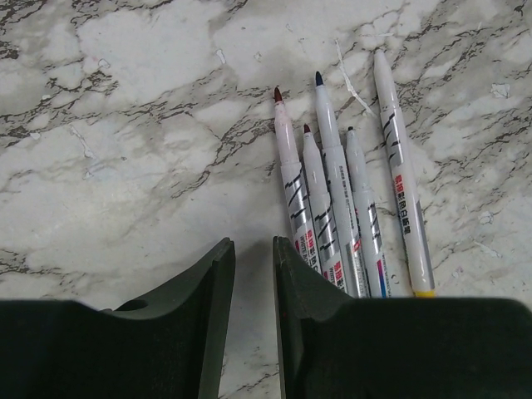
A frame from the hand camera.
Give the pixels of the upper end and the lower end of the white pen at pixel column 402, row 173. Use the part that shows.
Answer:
column 379, row 49 and column 424, row 296
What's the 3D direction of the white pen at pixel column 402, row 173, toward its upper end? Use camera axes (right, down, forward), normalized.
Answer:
(-0.21, -0.98, -0.05)
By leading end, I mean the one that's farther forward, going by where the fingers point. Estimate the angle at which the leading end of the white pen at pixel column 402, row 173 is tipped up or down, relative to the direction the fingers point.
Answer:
Up by 43°
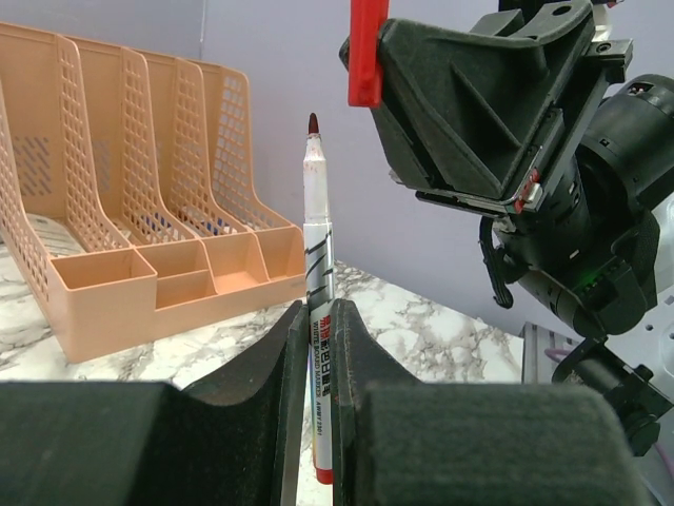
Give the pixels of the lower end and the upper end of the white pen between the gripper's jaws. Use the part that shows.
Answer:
column 322, row 483 and column 316, row 113
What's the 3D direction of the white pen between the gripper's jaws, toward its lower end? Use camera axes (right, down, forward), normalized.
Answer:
(0.01, 1.00, 0.10)
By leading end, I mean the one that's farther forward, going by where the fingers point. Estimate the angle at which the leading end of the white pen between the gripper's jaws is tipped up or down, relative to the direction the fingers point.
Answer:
Up by 46°
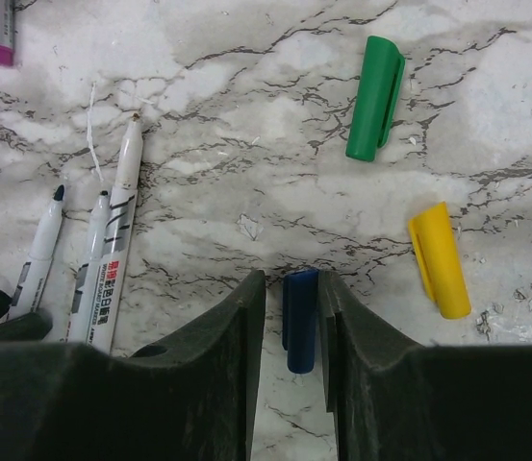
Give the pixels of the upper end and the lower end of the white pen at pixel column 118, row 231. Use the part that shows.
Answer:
column 138, row 115 and column 98, row 352
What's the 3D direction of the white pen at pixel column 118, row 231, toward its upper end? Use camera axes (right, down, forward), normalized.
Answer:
(0.22, -0.96, -0.16)
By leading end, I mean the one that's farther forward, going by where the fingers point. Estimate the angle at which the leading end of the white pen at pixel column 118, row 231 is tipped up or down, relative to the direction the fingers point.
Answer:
Up by 48°
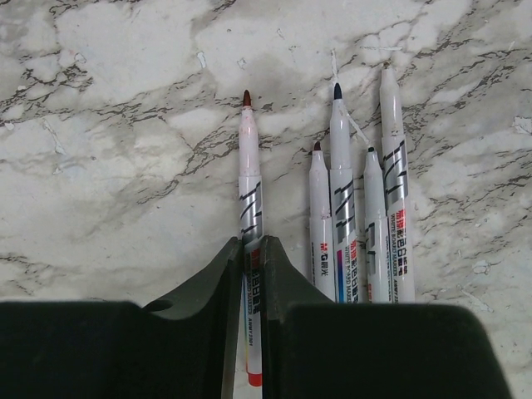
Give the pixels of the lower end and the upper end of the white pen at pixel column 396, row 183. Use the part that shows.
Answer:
column 404, row 302 and column 387, row 63
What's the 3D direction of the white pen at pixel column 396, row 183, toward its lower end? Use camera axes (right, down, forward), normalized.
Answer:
(0.12, 0.99, 0.11)
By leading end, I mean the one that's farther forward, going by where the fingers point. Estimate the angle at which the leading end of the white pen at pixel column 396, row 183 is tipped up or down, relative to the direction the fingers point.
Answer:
Up by 47°
